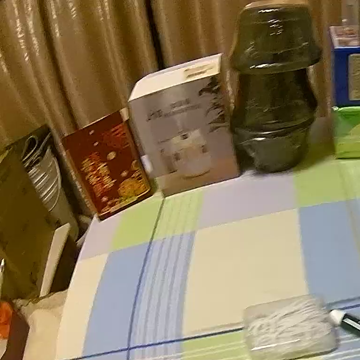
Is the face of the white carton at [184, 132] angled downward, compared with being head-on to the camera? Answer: Yes.
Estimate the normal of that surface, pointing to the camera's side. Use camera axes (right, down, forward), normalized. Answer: [-0.07, 0.53, -0.85]
